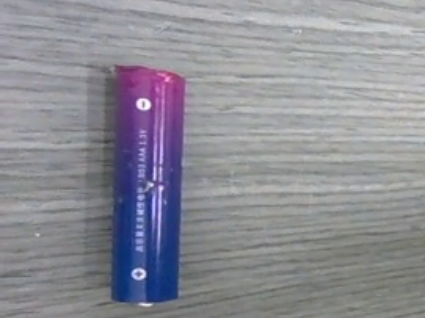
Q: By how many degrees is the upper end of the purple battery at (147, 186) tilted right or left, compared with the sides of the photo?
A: Right by 2°.
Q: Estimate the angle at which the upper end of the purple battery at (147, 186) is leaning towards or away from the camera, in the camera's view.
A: 0°.
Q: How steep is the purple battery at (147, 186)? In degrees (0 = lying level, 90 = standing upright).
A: 0°.
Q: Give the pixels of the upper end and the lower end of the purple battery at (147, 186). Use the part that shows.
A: (152, 69) and (142, 303)
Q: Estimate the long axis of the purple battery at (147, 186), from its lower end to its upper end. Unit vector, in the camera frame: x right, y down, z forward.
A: [0.07, -1.00, 0.03]
